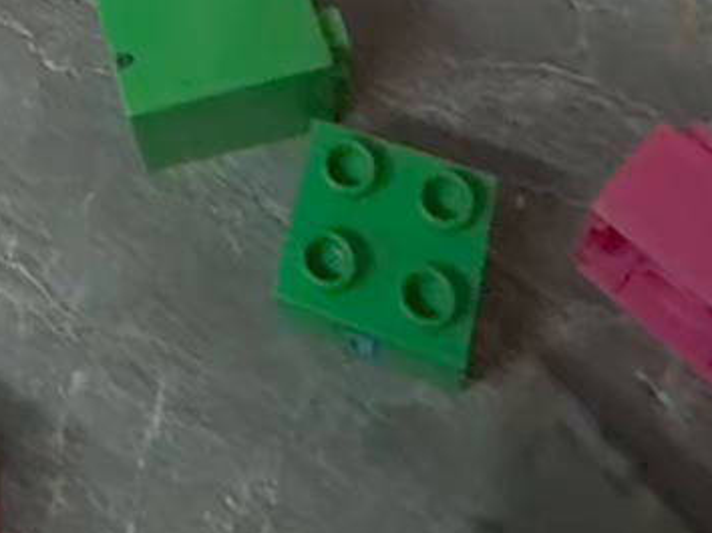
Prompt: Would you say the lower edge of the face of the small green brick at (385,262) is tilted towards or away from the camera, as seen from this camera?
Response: Towards.

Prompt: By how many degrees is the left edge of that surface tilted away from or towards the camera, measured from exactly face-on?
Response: 4 deg towards.

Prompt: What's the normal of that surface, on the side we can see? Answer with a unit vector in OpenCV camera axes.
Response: x=0.05, y=-0.21, z=-0.98

